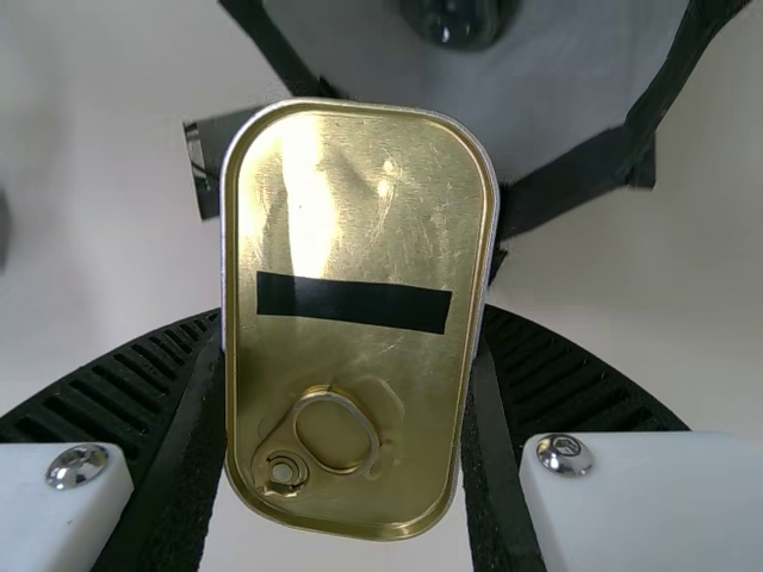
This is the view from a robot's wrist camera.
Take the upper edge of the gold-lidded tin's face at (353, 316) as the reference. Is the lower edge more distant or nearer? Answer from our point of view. More distant.
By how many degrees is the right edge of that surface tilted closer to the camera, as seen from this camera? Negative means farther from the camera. 7
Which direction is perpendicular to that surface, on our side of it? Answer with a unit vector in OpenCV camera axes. (-0.07, 0.16, -0.98)
